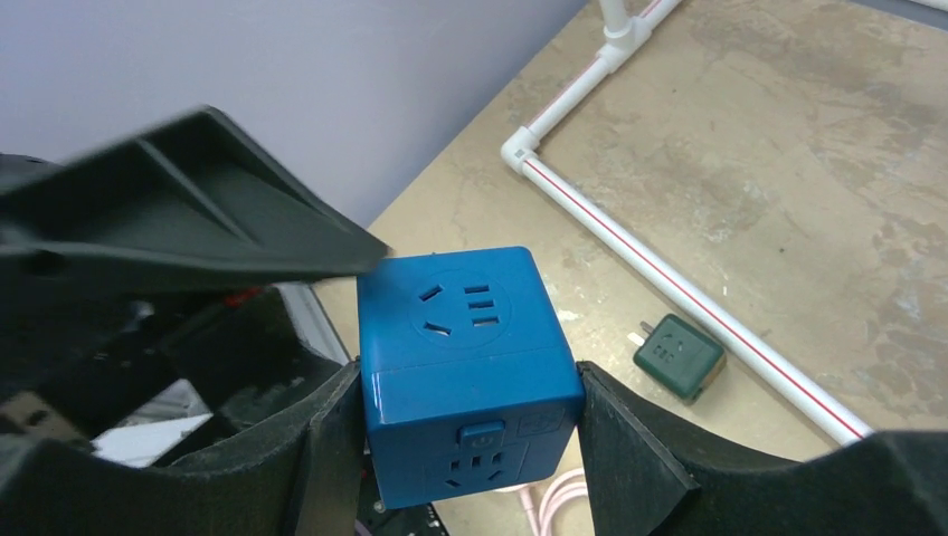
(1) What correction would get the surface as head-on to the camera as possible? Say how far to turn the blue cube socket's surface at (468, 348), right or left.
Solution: turn it 1 degree left
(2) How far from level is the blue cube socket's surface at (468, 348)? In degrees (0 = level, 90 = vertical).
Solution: 35 degrees
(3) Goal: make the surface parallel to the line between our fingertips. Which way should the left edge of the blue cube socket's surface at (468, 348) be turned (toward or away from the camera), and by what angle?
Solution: turn it 2 degrees away from the camera
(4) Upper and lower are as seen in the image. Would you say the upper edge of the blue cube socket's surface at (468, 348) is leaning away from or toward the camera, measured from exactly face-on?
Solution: away from the camera
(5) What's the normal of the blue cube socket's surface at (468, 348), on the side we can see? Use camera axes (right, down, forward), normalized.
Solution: [0.03, -0.70, -0.72]
